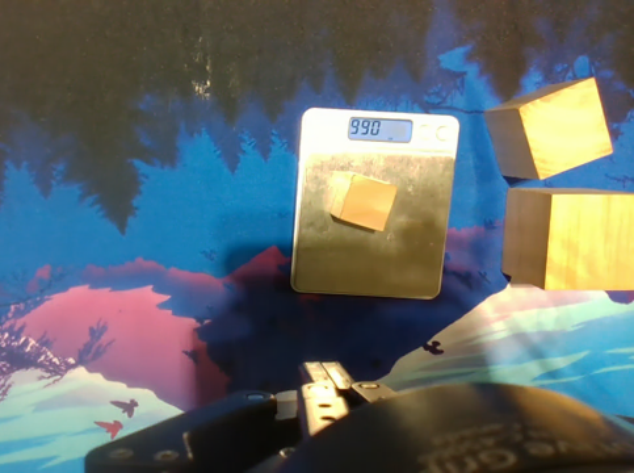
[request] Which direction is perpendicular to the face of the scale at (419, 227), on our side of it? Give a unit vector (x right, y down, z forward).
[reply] [0.16, 0.14, -0.98]
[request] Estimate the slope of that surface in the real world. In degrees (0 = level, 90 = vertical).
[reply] 1°.
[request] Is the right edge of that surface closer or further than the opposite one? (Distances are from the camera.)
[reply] Further.
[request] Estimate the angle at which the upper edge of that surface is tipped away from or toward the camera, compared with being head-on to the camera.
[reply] Toward the camera by 8°.
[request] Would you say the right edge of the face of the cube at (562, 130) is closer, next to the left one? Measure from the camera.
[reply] No.
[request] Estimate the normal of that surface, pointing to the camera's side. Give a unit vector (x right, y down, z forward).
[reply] [0.12, 0.14, -0.98]
